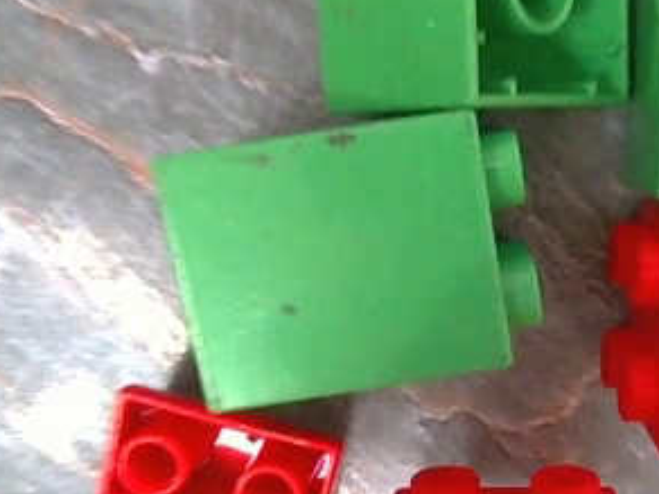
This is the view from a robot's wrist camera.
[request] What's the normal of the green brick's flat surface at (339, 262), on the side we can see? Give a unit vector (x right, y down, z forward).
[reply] (-0.16, 0.13, -0.98)
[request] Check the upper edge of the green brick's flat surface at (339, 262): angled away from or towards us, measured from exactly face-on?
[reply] towards
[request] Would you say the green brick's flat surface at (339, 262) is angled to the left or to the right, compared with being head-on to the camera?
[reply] left
